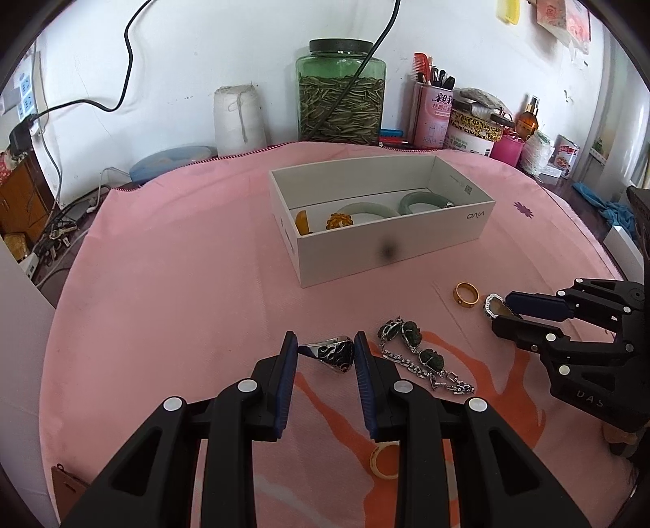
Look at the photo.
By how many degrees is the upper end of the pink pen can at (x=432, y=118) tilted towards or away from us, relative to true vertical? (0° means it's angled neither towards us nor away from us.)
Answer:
1 deg away
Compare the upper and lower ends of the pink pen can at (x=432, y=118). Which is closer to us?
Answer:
Upper
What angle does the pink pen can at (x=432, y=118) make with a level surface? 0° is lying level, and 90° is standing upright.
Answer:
89 deg
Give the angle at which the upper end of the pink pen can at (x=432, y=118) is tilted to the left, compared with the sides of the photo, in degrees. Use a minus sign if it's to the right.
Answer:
-10
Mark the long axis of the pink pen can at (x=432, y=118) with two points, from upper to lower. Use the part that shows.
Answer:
(x=437, y=86) and (x=425, y=150)
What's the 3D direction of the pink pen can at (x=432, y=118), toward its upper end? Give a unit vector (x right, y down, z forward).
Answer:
x=0.00, y=-0.69, z=-0.73
